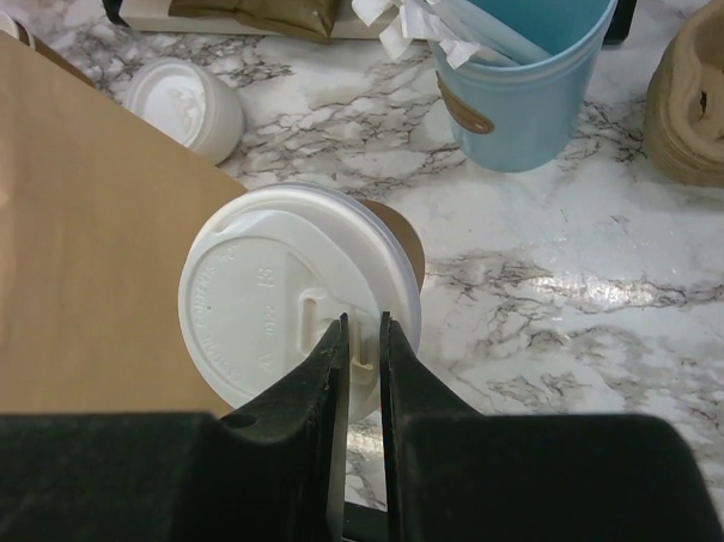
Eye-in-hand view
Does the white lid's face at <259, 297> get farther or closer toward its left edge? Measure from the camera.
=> Farther.
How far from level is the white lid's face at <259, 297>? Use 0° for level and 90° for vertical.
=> 25°.
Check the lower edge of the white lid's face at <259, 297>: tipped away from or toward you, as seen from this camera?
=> Away from me.
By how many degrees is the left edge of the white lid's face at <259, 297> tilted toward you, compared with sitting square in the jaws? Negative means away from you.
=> -18
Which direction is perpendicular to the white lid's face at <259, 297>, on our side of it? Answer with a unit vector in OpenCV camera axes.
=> x=-0.34, y=0.29, z=-0.89
